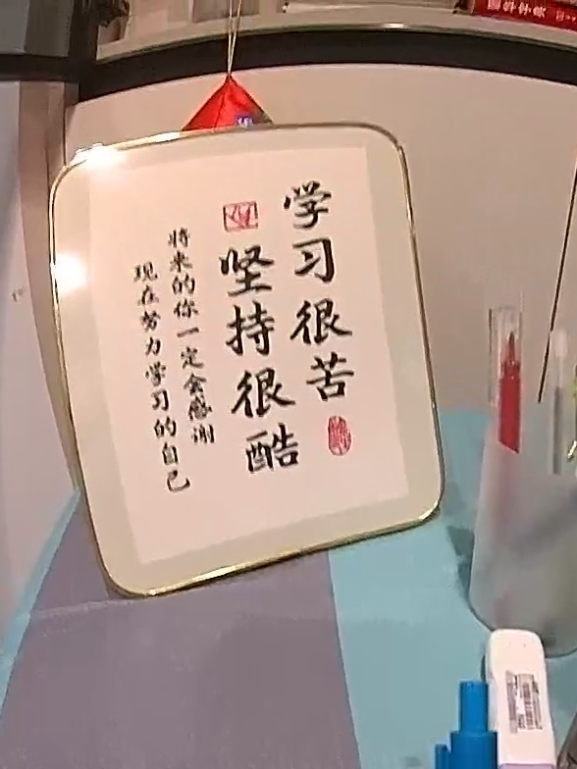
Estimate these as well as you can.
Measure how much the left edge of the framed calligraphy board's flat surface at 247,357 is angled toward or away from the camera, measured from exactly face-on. toward by 8°
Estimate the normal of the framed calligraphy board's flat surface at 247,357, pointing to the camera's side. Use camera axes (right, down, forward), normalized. [0.20, -0.09, -0.98]
